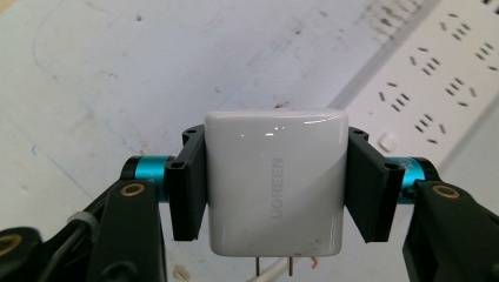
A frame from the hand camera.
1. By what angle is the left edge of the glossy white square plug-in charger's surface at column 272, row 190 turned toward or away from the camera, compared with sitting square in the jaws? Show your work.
Normal (right, down, forward): [-0.04, 0.16, -0.99]
Line between the fingertips: [1.00, 0.00, 0.00]
Result: 2° away
